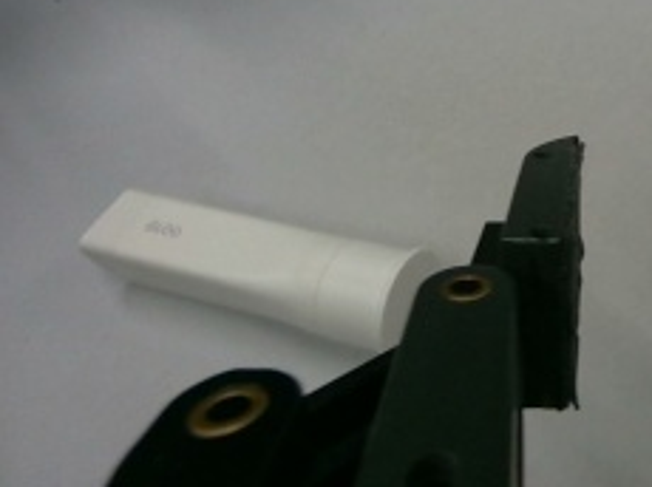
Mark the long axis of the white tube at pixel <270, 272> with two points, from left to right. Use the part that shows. <88, 224> and <421, 311>
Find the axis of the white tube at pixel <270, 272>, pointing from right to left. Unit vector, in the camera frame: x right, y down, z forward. [-0.77, -0.22, 0.59]
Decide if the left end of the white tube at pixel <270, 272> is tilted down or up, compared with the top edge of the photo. Up
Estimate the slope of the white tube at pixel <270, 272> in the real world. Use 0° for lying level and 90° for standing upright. 3 degrees
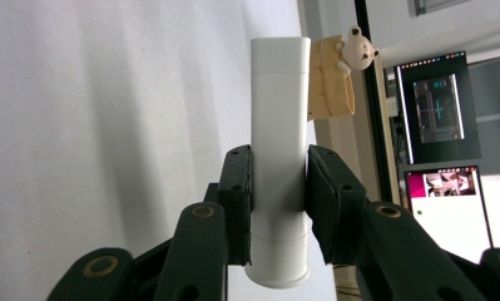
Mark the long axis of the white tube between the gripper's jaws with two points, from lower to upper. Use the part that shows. <280, 288> and <278, 38>
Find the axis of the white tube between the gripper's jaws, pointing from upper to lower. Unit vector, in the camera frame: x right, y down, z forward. [0.03, 0.98, 0.19]
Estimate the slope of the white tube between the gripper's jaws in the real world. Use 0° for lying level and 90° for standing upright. 11 degrees
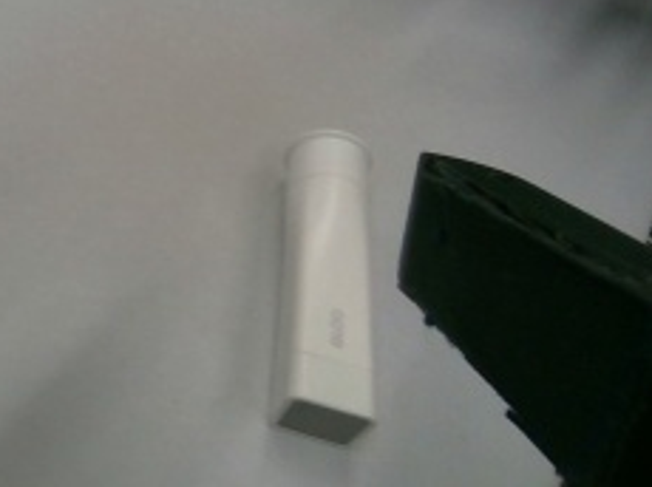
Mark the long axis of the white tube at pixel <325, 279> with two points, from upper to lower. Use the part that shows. <324, 131> and <325, 440>
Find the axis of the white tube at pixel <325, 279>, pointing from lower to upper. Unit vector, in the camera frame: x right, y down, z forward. [0.02, -0.80, 0.61]
